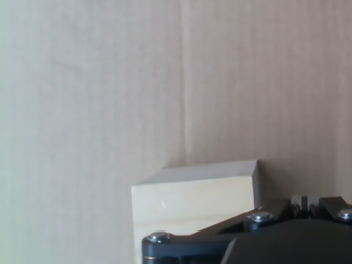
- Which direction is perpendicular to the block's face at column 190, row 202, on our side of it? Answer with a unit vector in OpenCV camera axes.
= [-0.21, 0.06, -0.97]
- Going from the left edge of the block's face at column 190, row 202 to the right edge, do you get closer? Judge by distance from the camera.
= yep
